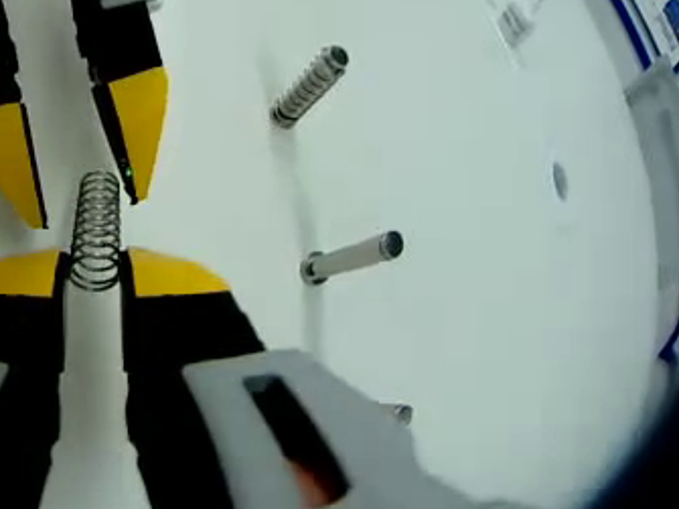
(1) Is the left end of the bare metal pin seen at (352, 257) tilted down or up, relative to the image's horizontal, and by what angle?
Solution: 17 degrees down
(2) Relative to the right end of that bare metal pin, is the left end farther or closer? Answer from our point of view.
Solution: farther
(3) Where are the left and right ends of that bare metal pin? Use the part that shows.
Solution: (300, 272) and (402, 240)
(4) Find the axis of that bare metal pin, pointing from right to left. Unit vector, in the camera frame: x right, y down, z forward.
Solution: (-0.60, 0.16, 0.79)
